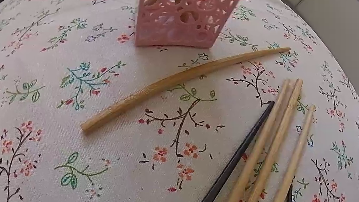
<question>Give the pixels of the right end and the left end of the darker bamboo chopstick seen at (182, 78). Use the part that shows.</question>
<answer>(290, 49) and (82, 131)</answer>
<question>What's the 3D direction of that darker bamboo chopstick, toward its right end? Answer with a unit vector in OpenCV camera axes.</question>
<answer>x=0.78, y=-0.40, z=0.48</answer>
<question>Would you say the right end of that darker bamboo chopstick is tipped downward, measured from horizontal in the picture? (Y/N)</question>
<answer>N</answer>
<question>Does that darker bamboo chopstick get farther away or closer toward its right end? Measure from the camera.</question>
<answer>Farther away.</answer>
